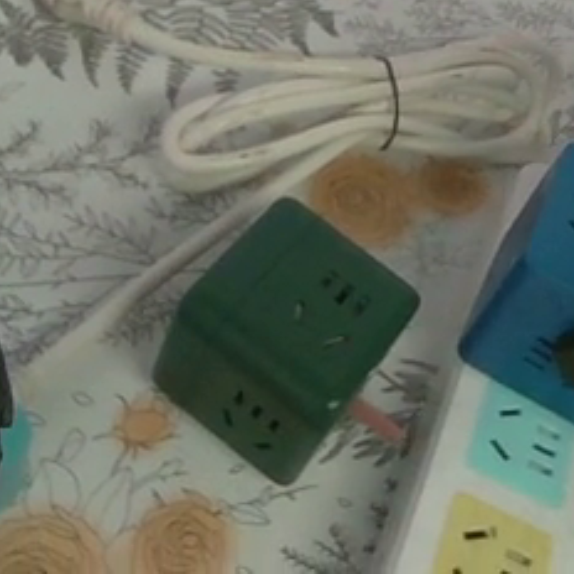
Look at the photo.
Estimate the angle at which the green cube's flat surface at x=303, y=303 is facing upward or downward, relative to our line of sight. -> up by 29 degrees
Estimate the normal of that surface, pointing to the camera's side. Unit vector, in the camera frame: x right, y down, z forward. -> x=0.24, y=-0.48, z=-0.84
